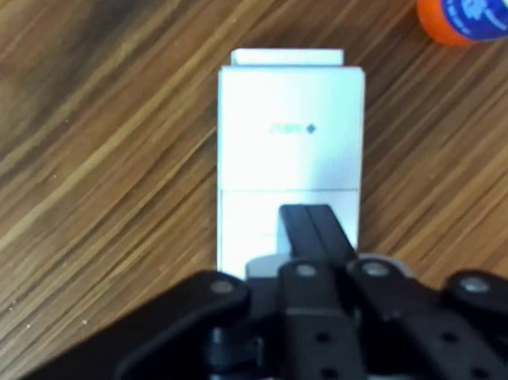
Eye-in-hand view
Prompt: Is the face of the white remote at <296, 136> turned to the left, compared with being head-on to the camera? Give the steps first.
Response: Normal (right, down, forward): [0.09, 0.16, -0.98]
Result: no

